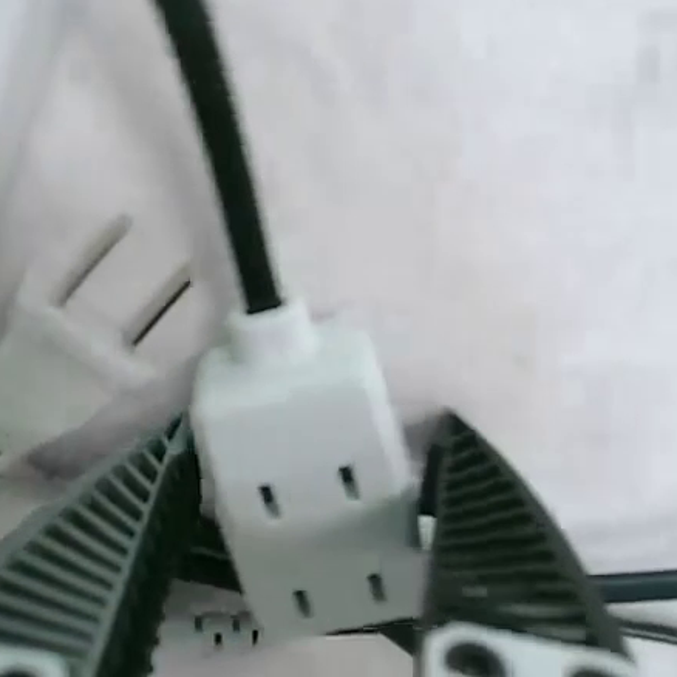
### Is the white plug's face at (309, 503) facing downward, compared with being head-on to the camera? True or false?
True

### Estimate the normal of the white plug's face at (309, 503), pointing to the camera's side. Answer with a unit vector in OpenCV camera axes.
[0.12, 0.47, -0.87]

